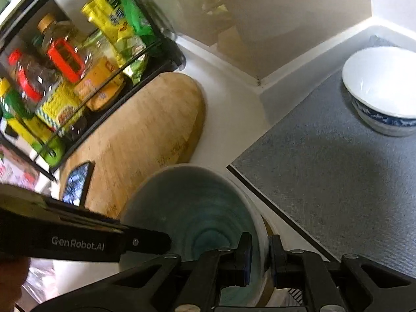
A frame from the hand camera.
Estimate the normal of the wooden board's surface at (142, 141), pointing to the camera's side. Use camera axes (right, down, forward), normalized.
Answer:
[-0.45, -0.55, -0.70]
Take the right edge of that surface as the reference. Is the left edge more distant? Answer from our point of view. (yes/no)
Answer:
yes
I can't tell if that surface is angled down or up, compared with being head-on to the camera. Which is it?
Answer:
up
